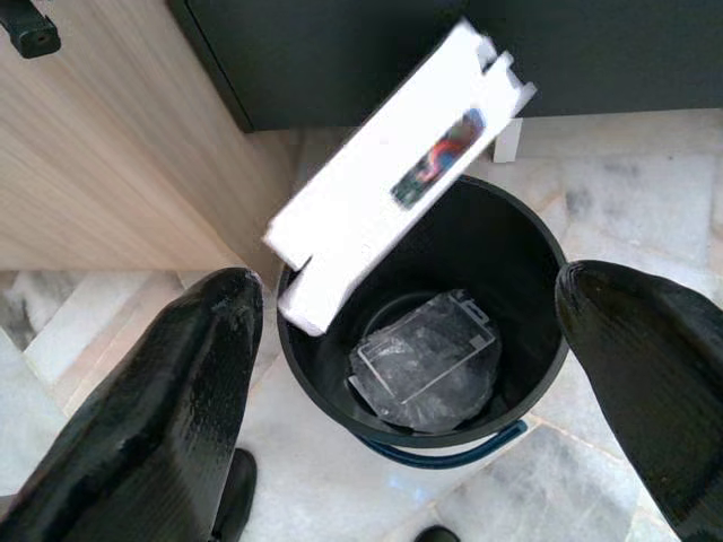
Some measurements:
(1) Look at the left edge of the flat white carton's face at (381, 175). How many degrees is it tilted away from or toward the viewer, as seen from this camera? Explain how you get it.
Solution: Normal (right, down, forward): x=0.21, y=0.20, z=-0.96
Result: Toward the viewer by 15°
